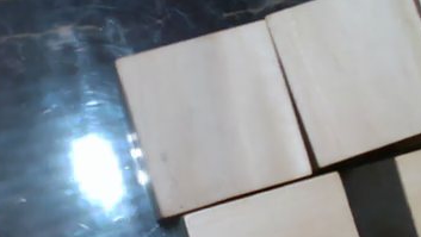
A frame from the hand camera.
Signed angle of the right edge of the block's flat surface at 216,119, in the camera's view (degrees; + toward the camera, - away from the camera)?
-8
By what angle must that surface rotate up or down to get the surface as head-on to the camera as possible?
Turn it down by 12°.
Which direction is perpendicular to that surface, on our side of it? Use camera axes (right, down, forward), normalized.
[0.13, -0.21, -0.97]
